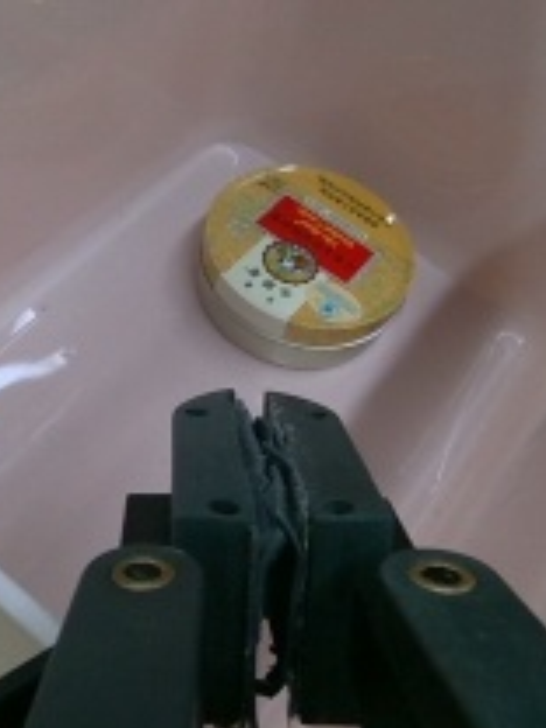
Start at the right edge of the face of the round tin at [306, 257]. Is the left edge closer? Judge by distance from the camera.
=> Yes
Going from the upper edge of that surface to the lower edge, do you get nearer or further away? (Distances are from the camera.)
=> Nearer
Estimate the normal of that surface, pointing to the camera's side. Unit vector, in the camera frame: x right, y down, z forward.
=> x=0.19, y=-0.51, z=-0.84
